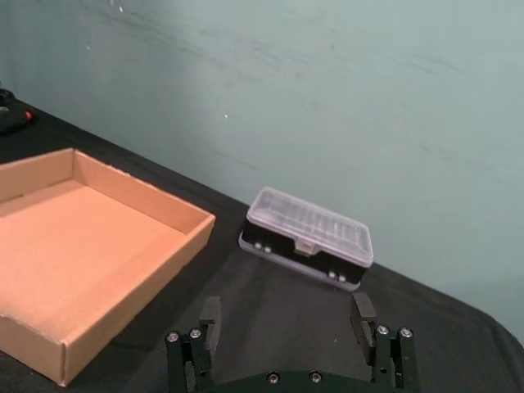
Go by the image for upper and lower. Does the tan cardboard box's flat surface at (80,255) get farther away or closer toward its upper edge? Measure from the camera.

farther away

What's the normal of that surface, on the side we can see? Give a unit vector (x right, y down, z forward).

(0.32, -0.86, -0.41)

